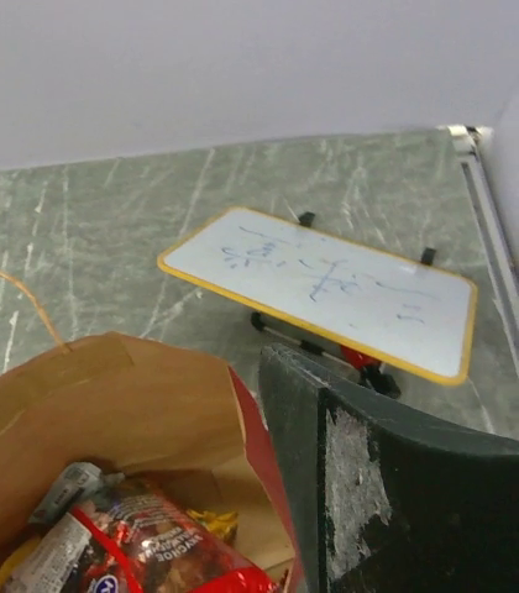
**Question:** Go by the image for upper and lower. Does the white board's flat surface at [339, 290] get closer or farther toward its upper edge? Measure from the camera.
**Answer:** Farther.

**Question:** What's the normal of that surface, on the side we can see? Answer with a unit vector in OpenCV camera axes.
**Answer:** (0.25, -0.81, -0.53)

